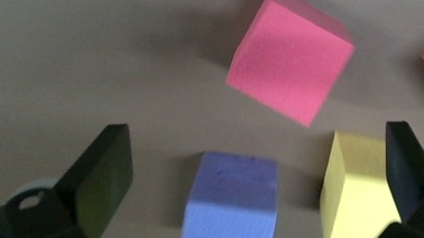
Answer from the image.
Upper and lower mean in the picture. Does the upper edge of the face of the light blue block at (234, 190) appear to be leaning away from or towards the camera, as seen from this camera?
away

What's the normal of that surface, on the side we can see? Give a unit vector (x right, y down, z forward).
[0.11, -0.86, -0.50]

